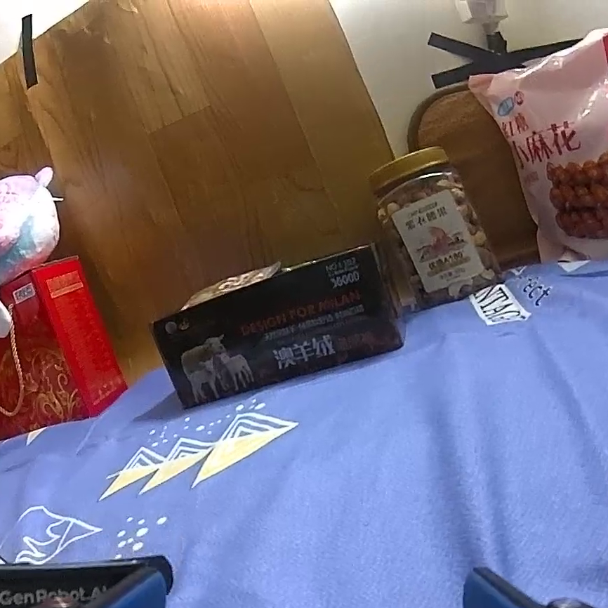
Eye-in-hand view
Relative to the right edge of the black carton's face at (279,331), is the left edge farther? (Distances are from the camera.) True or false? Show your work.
Normal (right, down, forward): x=-0.19, y=0.18, z=-0.96
Result: true
